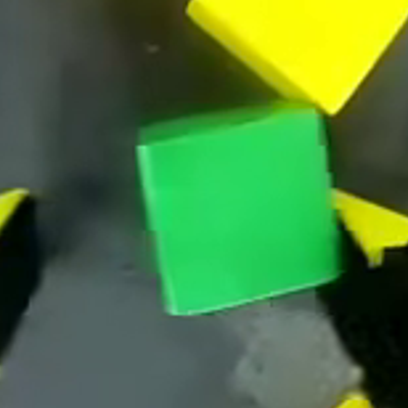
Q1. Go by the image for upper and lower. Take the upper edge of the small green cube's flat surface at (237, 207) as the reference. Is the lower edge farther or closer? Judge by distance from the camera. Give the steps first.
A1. Normal (right, down, forward): [0.09, 0.25, -0.97]
Result: farther

